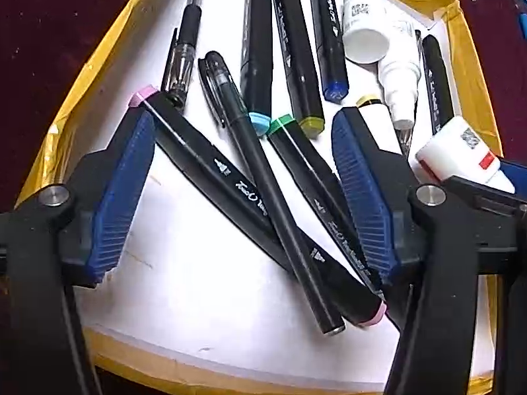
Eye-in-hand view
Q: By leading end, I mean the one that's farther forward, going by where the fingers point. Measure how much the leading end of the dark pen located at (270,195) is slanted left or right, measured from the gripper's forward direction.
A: 23 degrees left
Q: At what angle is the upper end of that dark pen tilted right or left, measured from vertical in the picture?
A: 25 degrees left
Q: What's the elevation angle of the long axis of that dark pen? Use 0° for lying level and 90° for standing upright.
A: 11 degrees
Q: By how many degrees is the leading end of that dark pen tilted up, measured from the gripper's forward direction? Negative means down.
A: 26
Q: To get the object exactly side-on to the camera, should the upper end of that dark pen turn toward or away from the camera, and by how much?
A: turn it 23 degrees toward the camera
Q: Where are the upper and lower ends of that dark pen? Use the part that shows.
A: (206,53) and (337,332)
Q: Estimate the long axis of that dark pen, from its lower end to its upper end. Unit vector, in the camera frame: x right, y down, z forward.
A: x=-0.38, y=-0.86, z=0.33
